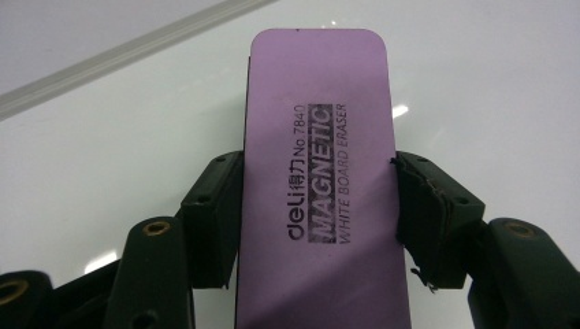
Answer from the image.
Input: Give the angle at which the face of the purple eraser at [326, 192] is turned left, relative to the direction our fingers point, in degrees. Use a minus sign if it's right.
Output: 1
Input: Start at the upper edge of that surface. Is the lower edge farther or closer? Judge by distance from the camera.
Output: Closer
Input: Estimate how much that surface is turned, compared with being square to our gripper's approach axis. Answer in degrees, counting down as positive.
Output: -34
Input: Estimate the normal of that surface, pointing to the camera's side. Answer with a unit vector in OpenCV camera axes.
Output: [-0.01, -0.29, -0.96]
